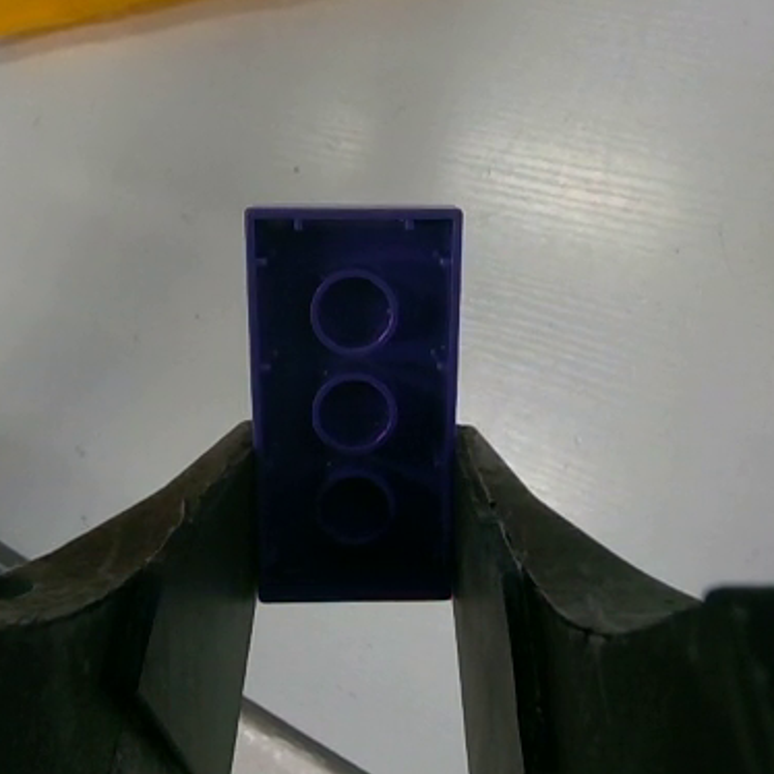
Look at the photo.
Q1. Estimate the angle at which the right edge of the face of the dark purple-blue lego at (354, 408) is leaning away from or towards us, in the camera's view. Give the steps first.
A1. Normal (right, down, forward): (0.05, 0.25, -0.97)
Result: away by 1°

